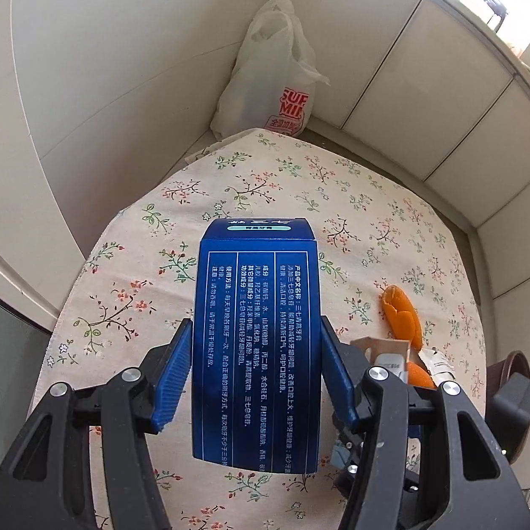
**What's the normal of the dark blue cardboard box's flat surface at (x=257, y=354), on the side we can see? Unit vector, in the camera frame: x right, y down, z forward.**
[-0.08, -0.32, -0.94]

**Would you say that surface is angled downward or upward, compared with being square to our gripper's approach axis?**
Up.

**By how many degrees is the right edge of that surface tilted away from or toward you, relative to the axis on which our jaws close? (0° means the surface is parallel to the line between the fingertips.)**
8° toward.

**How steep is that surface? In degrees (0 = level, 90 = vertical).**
25°.

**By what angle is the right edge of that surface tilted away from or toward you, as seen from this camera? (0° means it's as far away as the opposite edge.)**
6° toward.

